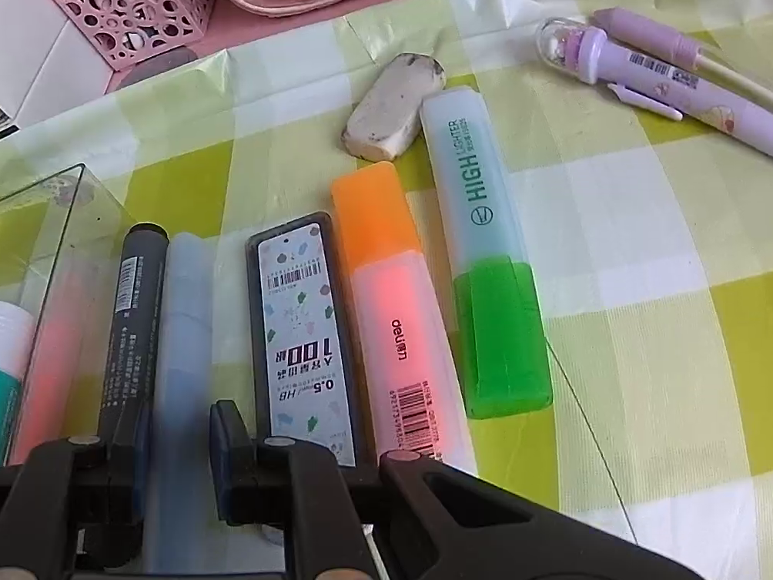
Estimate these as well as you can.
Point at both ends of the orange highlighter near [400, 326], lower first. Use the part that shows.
[429, 485] and [359, 169]
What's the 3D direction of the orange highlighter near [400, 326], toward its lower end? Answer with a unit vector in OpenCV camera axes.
x=0.19, y=0.81, z=-0.56
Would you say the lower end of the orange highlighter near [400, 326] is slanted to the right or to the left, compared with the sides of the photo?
right
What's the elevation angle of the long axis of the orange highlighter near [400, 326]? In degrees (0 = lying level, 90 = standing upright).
1°
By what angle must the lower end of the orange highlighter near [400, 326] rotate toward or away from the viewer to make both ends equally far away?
turn it 33° away from the viewer
